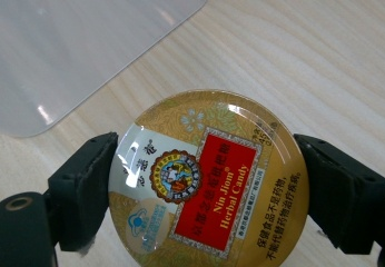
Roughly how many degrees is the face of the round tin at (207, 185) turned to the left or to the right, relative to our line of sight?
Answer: 4 deg to the right.
